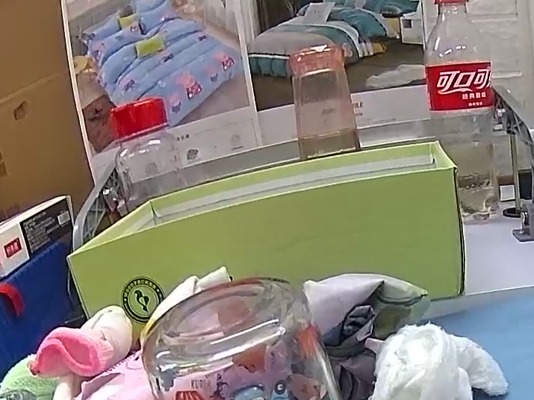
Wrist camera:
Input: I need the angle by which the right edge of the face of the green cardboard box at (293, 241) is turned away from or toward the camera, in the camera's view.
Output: toward the camera by 9 degrees
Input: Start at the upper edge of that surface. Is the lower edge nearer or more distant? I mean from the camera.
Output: more distant
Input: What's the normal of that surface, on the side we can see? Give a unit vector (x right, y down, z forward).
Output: [-0.19, 0.22, -0.96]
